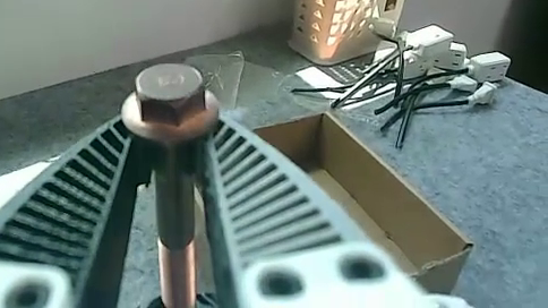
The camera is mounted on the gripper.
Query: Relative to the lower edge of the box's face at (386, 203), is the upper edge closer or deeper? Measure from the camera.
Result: closer
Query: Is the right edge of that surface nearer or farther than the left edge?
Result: nearer
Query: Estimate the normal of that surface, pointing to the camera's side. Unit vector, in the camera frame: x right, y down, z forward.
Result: [-0.83, 0.20, -0.52]
